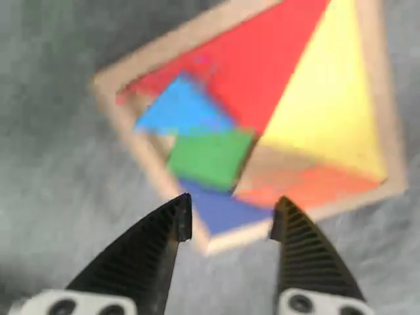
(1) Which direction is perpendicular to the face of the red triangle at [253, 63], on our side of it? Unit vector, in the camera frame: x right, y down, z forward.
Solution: [-0.09, 0.47, -0.88]
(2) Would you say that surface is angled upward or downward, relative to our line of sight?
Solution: down
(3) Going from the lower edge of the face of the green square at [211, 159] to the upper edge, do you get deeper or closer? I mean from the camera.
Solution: closer
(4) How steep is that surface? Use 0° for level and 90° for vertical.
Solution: 0 deg
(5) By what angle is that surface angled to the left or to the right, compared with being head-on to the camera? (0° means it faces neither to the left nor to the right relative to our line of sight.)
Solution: left by 5 deg
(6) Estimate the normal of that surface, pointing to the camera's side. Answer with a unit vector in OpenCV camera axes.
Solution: [-0.08, 0.47, -0.88]
